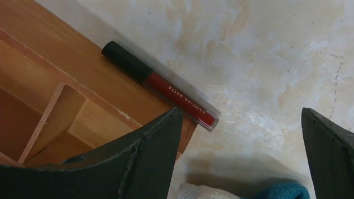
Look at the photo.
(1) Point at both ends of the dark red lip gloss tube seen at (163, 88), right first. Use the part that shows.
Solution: (215, 125) and (104, 46)
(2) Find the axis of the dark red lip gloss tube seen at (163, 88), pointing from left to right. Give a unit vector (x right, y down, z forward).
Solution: (0.80, 0.59, -0.01)
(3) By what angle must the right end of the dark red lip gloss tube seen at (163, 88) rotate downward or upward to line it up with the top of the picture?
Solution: turn it 36 degrees up
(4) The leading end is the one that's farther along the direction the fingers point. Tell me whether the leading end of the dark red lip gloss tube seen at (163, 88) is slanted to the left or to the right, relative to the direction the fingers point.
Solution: left
